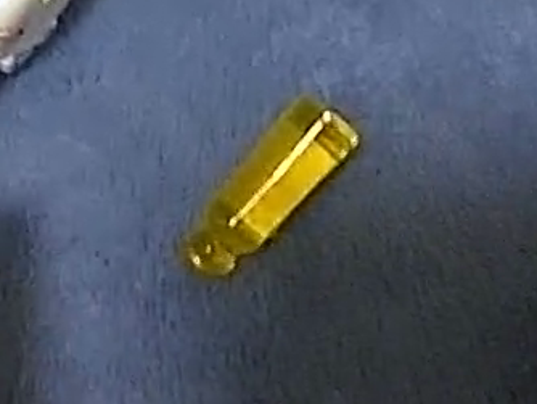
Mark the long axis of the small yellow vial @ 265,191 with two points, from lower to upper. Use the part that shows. 195,274 and 333,107
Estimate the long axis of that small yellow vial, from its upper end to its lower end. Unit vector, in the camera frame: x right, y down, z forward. [-0.63, 0.77, 0.02]
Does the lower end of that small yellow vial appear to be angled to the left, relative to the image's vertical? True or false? True.
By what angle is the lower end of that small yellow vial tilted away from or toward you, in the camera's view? Away from me by 1 deg.
